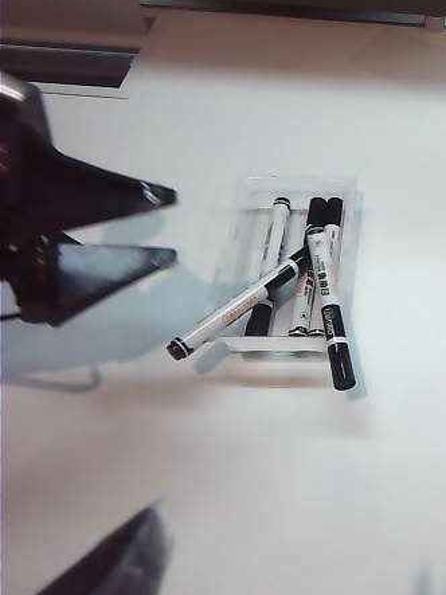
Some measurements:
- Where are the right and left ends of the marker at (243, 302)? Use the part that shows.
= (310, 253) and (170, 355)
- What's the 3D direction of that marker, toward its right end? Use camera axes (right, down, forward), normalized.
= x=0.76, y=-0.57, z=0.31
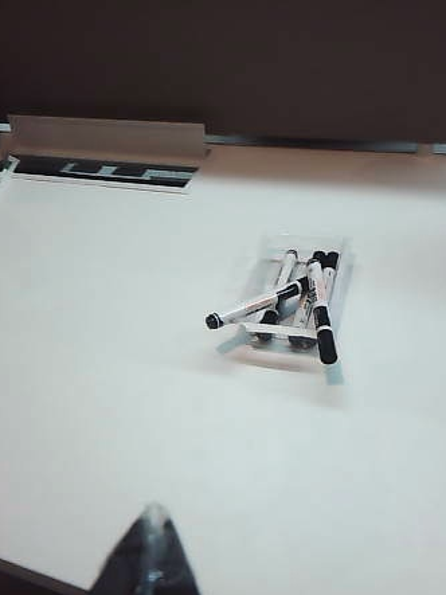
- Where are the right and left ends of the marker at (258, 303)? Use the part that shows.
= (309, 281) and (207, 325)
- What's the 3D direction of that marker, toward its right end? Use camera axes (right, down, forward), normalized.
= x=0.81, y=-0.34, z=0.48
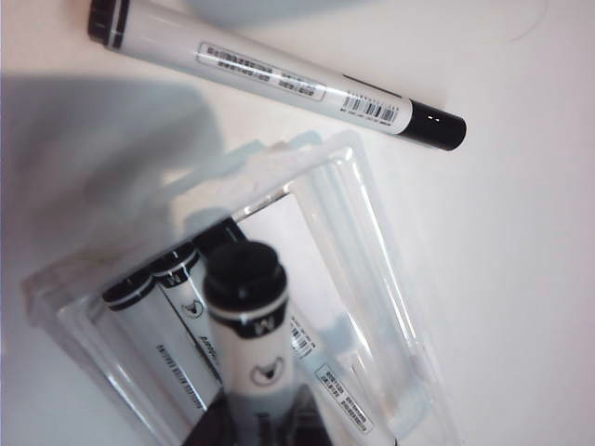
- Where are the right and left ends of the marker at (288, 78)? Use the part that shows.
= (464, 137) and (90, 12)
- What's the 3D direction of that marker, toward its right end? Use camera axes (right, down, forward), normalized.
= x=0.87, y=0.13, z=0.48
